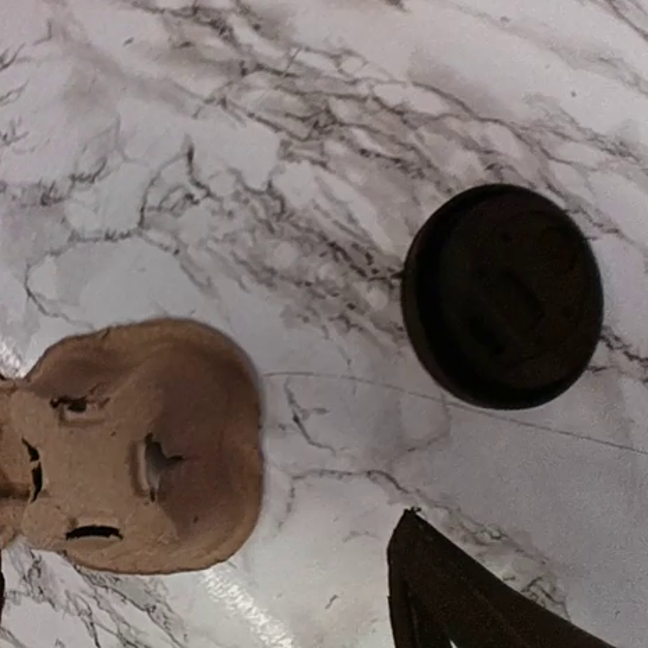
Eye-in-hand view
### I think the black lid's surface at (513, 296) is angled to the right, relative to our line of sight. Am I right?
yes

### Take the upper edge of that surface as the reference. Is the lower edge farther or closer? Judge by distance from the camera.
closer

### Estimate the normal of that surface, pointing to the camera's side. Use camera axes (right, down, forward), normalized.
(0.07, -0.08, -0.99)

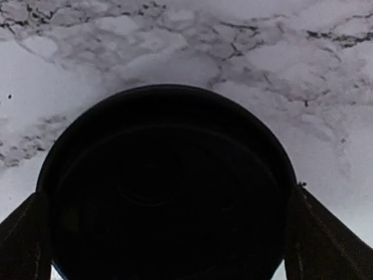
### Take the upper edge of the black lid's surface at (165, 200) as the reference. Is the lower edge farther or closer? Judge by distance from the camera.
farther

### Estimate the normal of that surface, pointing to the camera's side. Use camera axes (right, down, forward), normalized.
(0.01, 0.24, -0.97)

